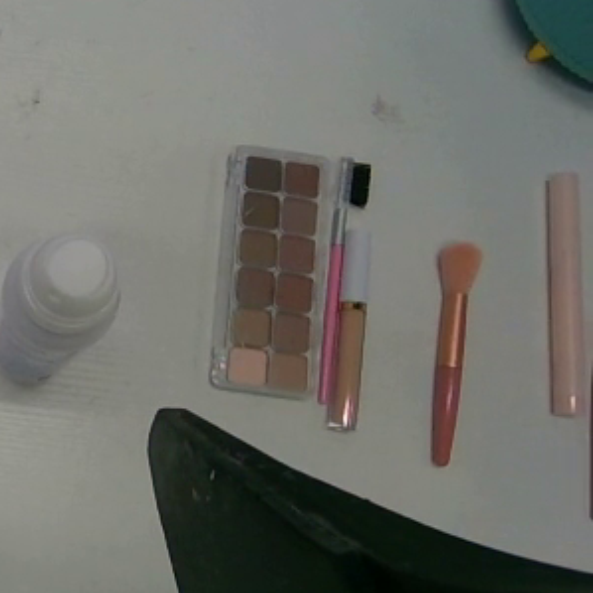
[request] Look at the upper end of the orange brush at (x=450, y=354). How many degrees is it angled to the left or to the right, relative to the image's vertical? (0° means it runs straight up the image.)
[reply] 6 deg right.
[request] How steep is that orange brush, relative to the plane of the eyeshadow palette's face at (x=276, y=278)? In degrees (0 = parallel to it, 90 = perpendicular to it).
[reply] 0 deg.
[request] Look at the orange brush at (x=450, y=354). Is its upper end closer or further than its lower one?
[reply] Further.
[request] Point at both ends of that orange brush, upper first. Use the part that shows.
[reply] (x=461, y=242) and (x=438, y=465)
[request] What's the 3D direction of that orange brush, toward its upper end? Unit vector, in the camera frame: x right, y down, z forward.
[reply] [0.11, -0.95, 0.28]
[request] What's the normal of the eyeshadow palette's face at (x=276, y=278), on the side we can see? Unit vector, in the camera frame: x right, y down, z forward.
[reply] [0.40, -0.22, -0.89]
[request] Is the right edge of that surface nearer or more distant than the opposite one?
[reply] More distant.
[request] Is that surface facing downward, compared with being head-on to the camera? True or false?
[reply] False.
